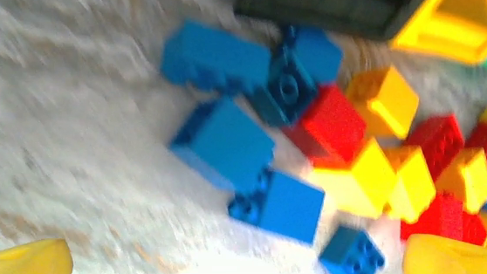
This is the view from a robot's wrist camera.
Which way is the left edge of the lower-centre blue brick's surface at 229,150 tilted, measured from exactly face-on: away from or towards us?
towards
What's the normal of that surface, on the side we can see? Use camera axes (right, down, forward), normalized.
[0.52, -0.03, -0.85]
